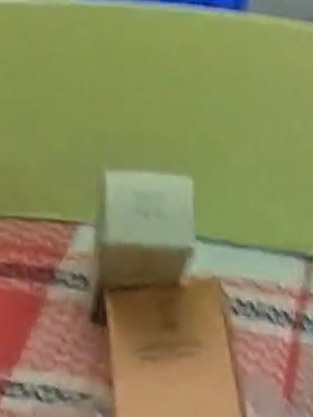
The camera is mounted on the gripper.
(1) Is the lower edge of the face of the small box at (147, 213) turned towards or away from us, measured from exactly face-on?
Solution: towards us
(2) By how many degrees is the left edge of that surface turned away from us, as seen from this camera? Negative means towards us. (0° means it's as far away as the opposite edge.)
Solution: -8
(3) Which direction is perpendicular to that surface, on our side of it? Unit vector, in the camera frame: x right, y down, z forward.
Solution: [0.14, -0.42, -0.90]
